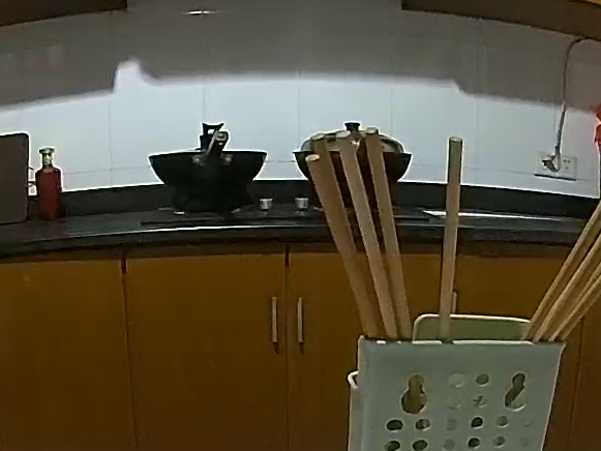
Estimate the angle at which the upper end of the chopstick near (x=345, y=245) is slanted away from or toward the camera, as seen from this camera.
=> 34 degrees toward the camera
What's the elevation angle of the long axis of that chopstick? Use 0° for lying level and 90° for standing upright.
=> 57 degrees
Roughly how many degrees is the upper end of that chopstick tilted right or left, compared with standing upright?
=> 18 degrees left
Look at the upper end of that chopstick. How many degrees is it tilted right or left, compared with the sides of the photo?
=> 18 degrees left
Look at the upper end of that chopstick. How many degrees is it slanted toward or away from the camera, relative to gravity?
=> 29 degrees toward the camera
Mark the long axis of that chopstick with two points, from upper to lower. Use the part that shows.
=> (x=315, y=152) and (x=374, y=339)
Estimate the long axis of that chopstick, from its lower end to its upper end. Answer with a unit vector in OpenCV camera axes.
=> [-0.29, -0.81, -0.50]
